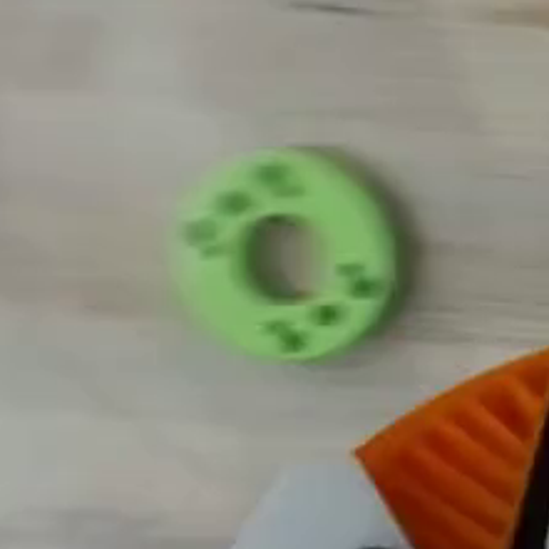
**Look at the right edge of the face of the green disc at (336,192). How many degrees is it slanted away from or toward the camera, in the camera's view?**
23° toward.

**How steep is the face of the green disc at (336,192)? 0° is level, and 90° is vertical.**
1°.

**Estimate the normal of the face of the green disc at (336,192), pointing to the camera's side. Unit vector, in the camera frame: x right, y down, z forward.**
x=-0.44, y=0.16, z=-0.88

